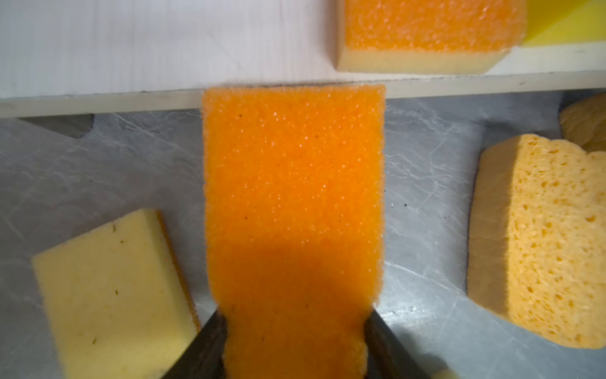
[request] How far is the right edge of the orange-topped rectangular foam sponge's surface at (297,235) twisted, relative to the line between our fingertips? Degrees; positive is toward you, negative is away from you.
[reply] 0
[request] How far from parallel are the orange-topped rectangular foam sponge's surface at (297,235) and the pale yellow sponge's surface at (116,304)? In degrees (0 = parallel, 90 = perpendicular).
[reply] 6 deg
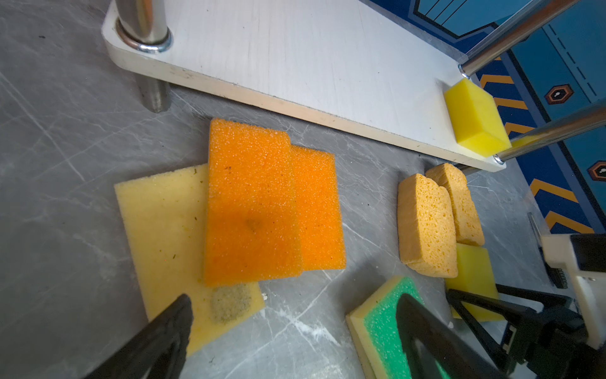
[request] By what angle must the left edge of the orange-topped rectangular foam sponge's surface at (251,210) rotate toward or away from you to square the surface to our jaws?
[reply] turn it 25 deg away from me
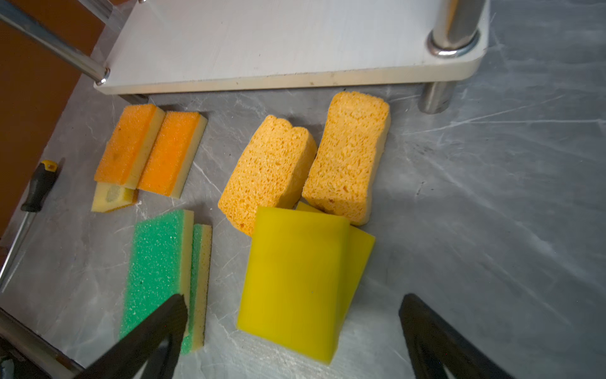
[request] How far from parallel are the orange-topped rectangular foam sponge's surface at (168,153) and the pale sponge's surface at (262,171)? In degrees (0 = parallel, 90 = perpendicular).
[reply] 3 deg
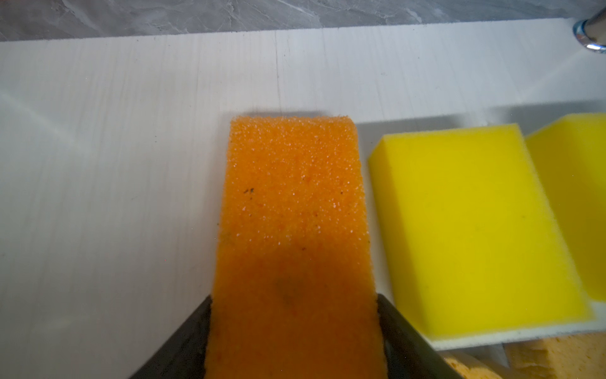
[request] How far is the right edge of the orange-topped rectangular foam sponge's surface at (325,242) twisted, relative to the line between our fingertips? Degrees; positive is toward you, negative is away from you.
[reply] 1
